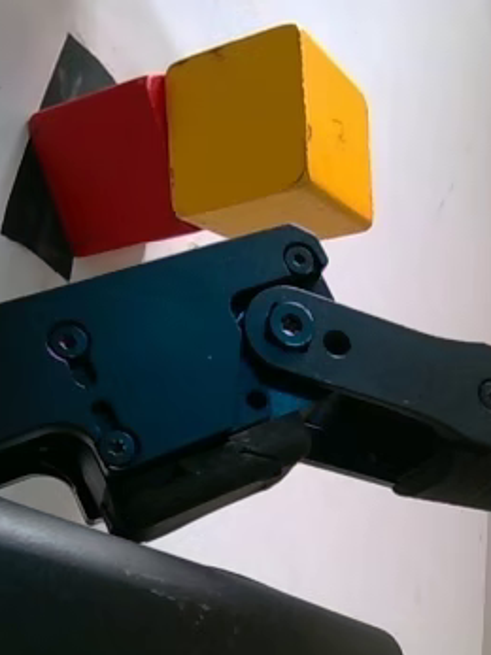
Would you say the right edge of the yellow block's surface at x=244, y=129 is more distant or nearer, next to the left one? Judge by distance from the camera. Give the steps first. Normal (right, down, forward): x=-0.55, y=-0.07, z=-0.83
Result: nearer
